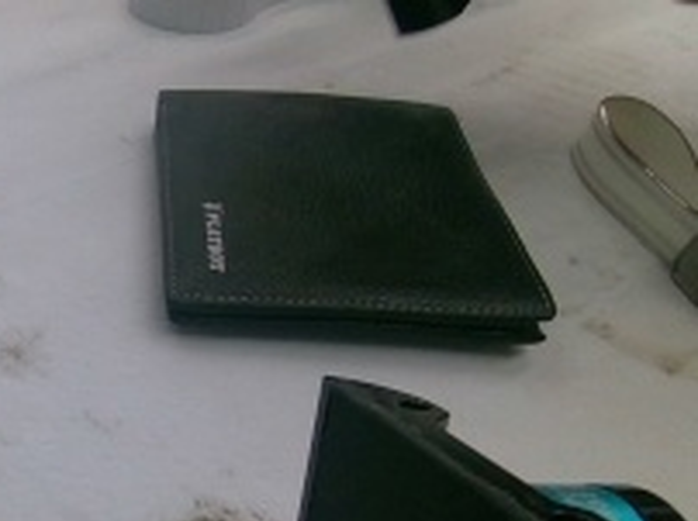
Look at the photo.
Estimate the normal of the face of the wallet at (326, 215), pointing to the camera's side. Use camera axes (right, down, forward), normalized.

[0.26, -0.77, -0.58]

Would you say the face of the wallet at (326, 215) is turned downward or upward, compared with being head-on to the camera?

Up

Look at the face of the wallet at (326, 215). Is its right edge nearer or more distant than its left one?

More distant

